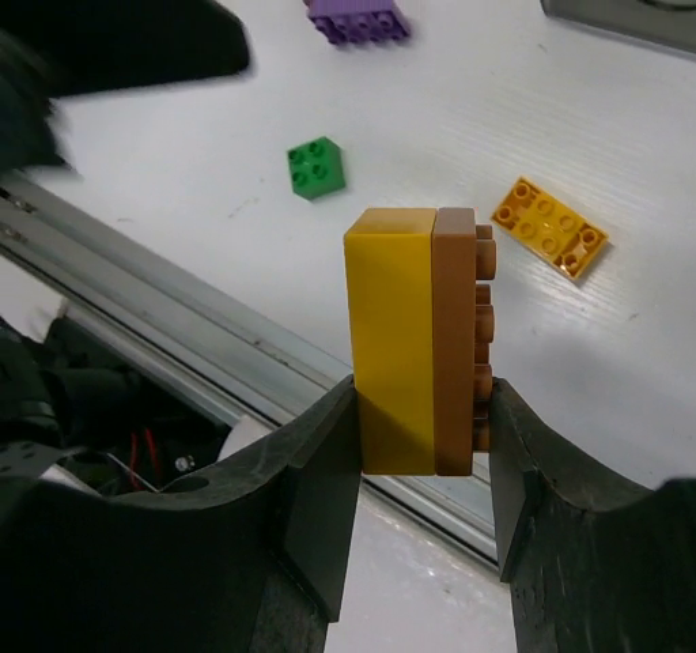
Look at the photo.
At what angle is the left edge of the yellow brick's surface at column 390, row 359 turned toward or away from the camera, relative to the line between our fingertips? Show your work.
Normal (right, down, forward): (-0.23, 0.37, -0.90)
Line between the fingertips: (0.98, 0.00, -0.19)
Result: 3° away from the camera
